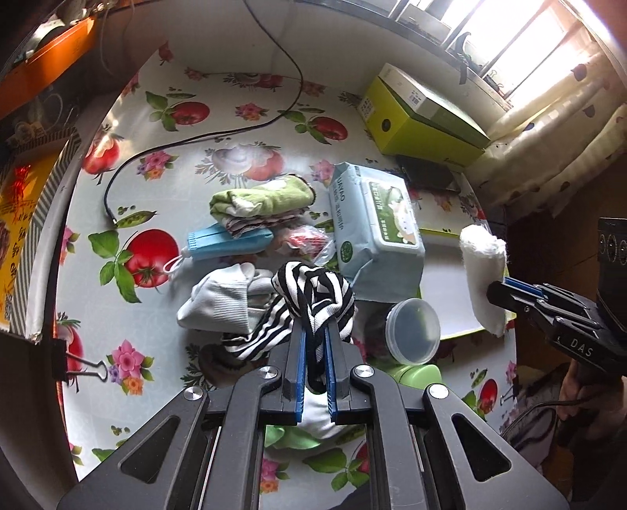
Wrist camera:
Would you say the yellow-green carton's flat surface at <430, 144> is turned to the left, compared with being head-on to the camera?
No
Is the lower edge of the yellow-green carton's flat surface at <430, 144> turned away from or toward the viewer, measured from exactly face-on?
Away
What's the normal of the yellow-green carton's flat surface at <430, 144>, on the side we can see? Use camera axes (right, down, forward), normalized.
x=0.20, y=0.93, z=-0.31
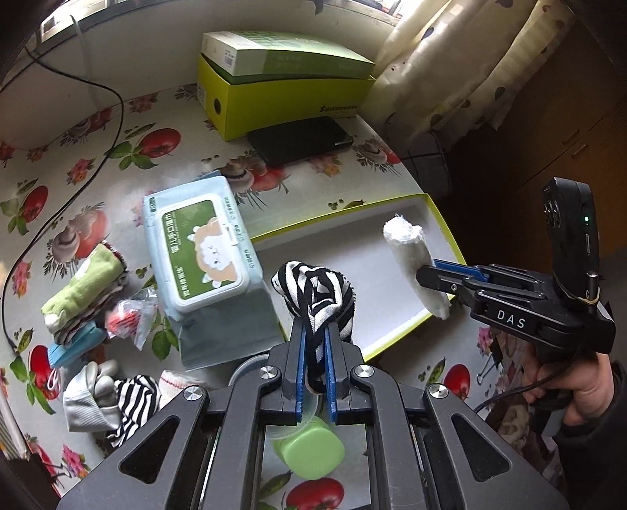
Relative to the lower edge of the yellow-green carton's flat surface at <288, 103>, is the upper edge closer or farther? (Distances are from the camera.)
Closer
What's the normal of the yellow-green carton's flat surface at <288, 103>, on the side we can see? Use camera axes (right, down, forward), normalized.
x=0.54, y=0.83, z=-0.16
